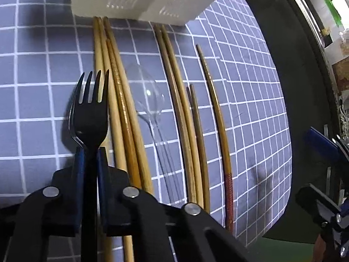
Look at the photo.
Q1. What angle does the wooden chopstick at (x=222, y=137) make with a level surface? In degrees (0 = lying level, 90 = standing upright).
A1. 0°

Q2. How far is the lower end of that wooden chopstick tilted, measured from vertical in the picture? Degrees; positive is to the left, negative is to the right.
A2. -10

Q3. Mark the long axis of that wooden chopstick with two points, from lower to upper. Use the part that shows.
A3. (x=229, y=233) and (x=196, y=44)

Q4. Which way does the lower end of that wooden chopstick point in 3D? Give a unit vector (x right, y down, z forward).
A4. x=0.21, y=0.98, z=-0.01

